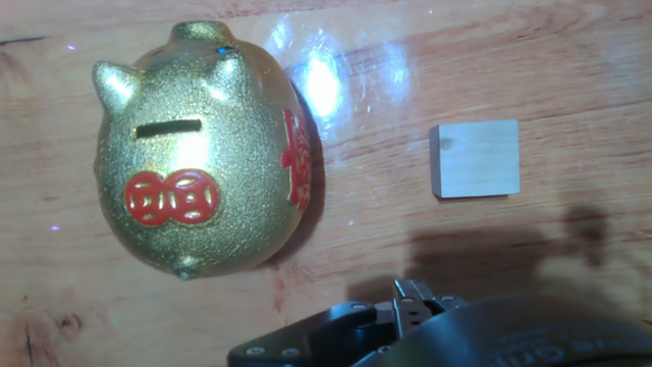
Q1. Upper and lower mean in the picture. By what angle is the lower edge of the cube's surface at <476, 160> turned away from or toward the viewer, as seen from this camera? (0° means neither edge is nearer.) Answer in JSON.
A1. {"direction": "none", "degrees": 0}

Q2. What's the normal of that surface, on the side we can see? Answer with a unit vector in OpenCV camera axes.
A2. [-0.07, 0.05, -1.00]

